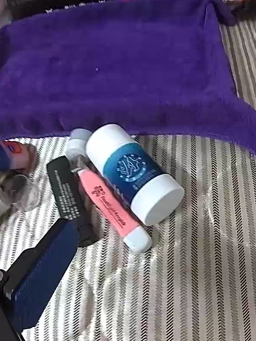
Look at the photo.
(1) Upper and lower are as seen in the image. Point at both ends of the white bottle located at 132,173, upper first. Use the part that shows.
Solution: 96,130 and 170,214
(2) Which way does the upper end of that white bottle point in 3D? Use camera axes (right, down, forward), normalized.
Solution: [-0.58, -0.66, 0.48]
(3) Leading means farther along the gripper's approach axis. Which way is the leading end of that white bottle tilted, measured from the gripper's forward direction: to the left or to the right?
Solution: Left.
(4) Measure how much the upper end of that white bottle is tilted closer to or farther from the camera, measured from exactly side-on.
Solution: Farther by 29 degrees.
